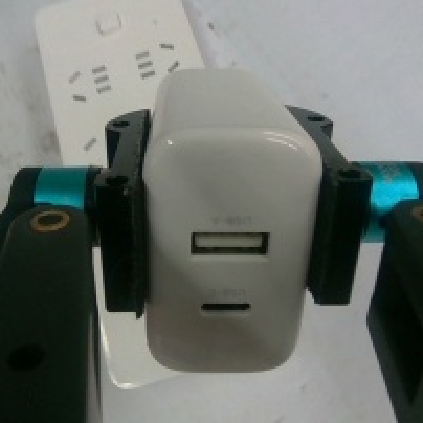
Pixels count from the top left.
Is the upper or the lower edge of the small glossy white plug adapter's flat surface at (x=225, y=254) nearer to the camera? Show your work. Normal (right, down, forward): x=0.05, y=0.45, z=-0.89
Result: upper
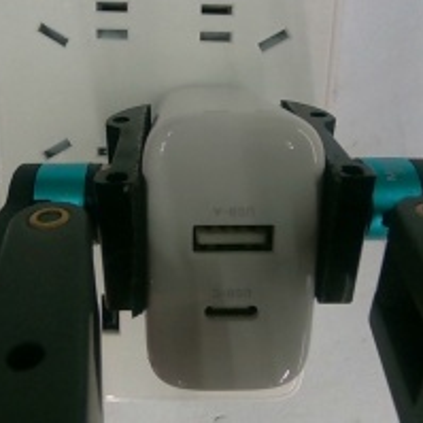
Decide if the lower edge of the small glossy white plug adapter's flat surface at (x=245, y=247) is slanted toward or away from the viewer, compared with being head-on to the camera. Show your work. Normal (right, down, forward): x=0.08, y=0.35, z=-0.93
Result: away
